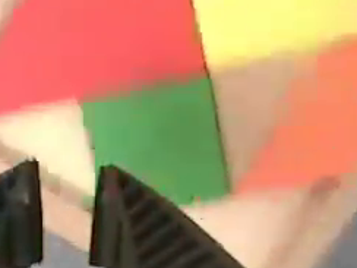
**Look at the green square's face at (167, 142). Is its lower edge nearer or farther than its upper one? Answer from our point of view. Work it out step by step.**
Normal (right, down, forward): [0.15, 0.29, -0.95]
Result: Farther.

